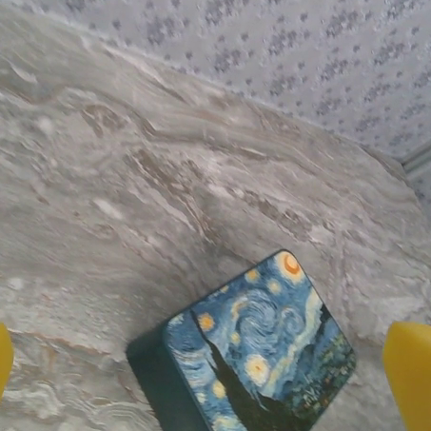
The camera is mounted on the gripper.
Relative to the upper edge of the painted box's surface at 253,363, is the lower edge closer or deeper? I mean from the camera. closer
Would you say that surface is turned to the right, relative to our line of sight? yes
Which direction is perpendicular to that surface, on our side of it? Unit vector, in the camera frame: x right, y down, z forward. (0.57, -0.44, -0.69)
